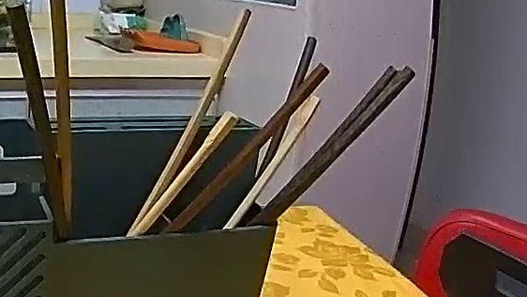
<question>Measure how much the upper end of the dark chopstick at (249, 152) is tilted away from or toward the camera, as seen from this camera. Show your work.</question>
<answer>Ends: upper (325, 66); lower (168, 234)
Axis, lower to upper (right, down, forward): [0.71, -0.70, -0.06]
Result: 5 degrees toward</answer>
